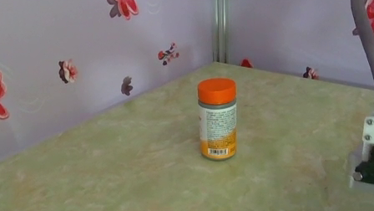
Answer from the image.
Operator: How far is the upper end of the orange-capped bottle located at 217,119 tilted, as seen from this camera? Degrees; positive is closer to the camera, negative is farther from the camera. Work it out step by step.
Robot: Ends: upper 216,78; lower 219,159
Axis, lower to upper (right, down, forward): (-0.08, -0.92, -0.37)
Result: 25
